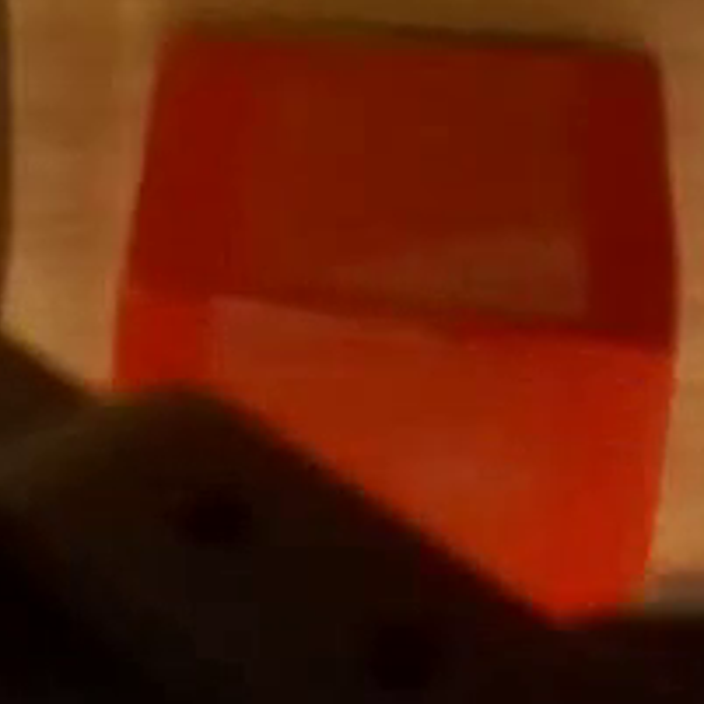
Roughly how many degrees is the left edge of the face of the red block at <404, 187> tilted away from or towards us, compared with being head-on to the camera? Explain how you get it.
Normal (right, down, forward): x=0.05, y=-0.72, z=-0.69
Result: Towards us by 6°.
